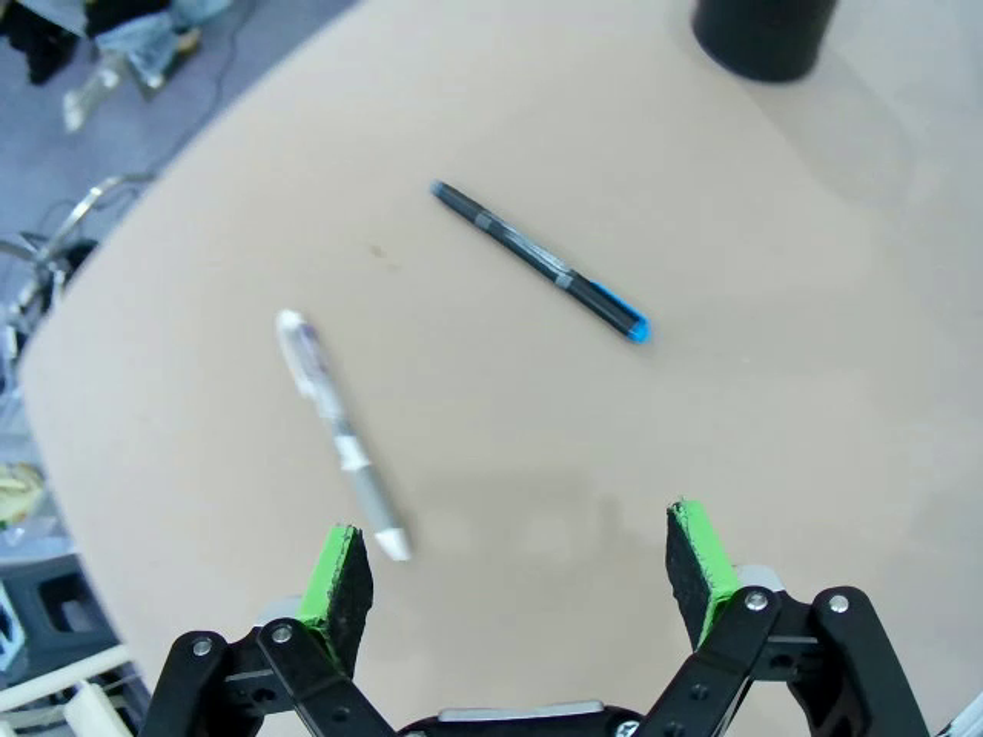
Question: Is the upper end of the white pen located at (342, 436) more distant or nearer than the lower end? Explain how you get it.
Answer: Ends: upper (283, 309); lower (406, 560)
Axis, lower to upper (right, down, forward): [-0.49, -0.83, 0.25]
Result: More distant.

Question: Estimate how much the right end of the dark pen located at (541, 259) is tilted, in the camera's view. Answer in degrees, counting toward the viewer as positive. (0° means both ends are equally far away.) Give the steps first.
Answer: Ends: right (647, 337); left (432, 184)
Axis, left to right (right, down, forward): [0.76, 0.61, -0.23]
Result: 17

